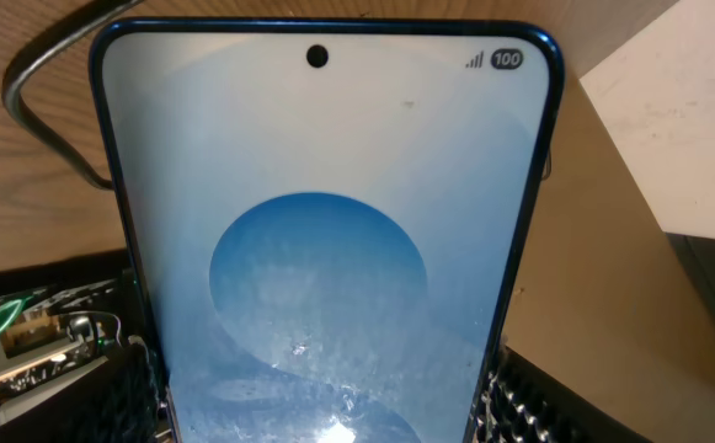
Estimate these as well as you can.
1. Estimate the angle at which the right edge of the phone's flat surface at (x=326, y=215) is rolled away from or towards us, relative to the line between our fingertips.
2 degrees towards us.
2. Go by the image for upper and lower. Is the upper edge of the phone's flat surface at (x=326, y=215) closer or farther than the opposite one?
Closer.
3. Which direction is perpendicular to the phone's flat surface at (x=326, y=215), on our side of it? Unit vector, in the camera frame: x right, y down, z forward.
(0.03, 0.38, -0.92)
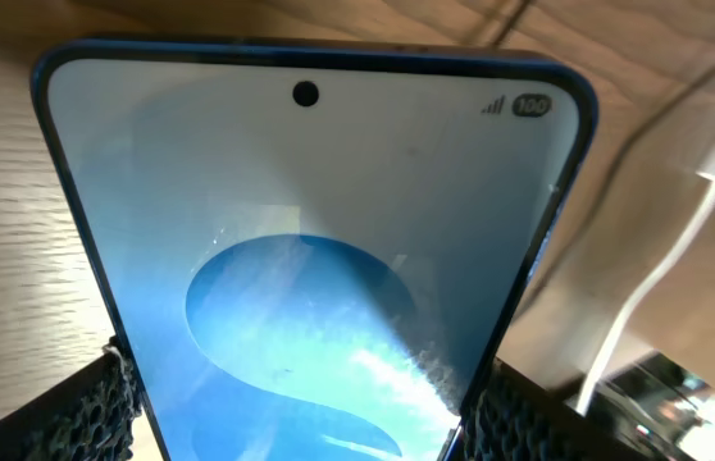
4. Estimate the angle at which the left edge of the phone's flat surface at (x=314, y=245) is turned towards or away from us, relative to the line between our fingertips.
4 degrees away from us.
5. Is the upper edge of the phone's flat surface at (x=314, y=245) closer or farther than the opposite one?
Closer.
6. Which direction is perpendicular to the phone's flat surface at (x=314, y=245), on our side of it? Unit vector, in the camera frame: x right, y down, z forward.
(0.03, 0.49, -0.87)
